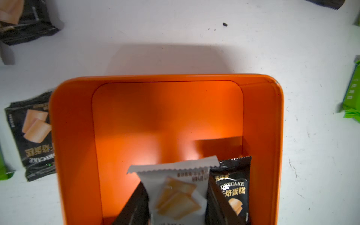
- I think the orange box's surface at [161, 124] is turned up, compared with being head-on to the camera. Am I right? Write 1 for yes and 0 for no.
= 0
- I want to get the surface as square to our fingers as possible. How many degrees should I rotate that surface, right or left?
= Turn it 6 degrees left
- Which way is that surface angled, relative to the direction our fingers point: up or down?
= Up
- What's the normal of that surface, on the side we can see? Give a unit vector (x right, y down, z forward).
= [0.12, 0.13, -0.98]
